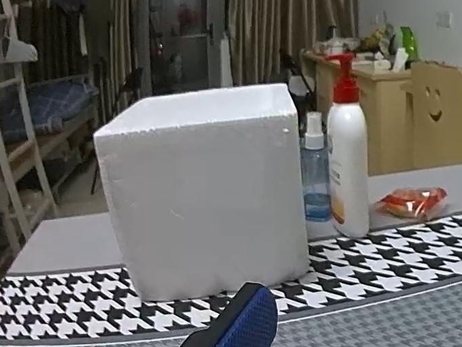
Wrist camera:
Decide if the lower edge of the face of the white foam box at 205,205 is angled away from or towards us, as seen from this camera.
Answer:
Away
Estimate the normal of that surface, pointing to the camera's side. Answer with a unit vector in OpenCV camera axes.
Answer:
(-0.04, 0.36, -0.93)
